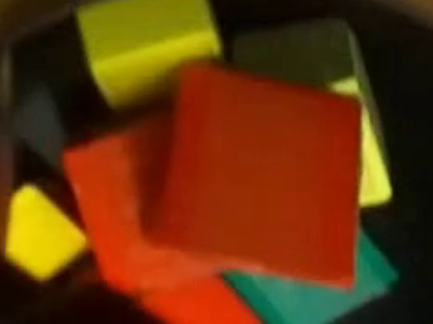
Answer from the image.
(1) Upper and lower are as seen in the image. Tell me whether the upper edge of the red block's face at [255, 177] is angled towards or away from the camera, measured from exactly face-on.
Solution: Away
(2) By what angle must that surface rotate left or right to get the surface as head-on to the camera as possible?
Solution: Turn it left by 9°
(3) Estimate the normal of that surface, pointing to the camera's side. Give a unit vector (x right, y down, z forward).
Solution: x=0.13, y=-0.23, z=-0.97
